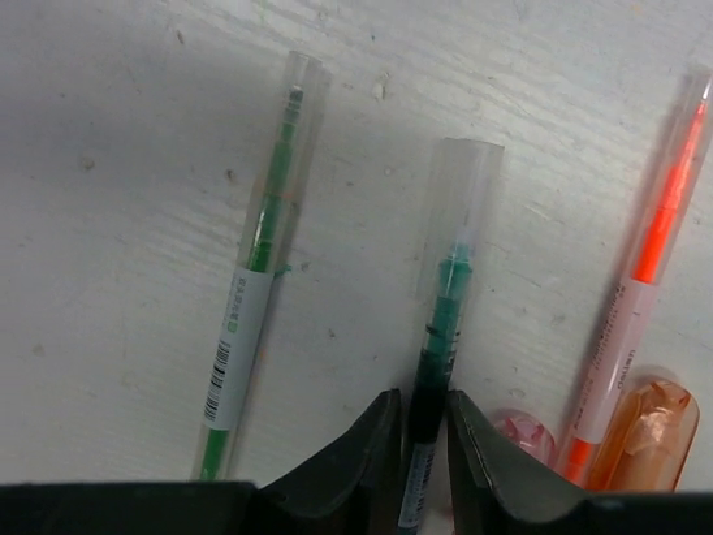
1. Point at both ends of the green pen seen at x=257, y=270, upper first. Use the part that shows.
x=313, y=58 and x=204, y=479
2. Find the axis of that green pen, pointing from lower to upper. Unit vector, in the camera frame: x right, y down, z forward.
(0.30, -0.93, -0.23)
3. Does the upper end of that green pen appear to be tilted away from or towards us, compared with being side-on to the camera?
Towards us
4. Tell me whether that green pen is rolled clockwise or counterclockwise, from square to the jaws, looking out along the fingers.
Clockwise
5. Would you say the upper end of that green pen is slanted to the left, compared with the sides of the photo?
No
